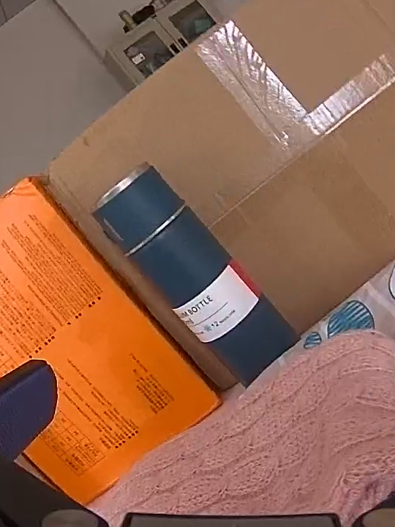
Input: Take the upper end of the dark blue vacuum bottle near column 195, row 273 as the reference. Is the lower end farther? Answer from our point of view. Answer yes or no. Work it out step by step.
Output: Ends: lower column 271, row 364; upper column 119, row 181
Axis, upper to lower (right, down, forward): [0.63, 0.76, 0.18]
Result: Yes.
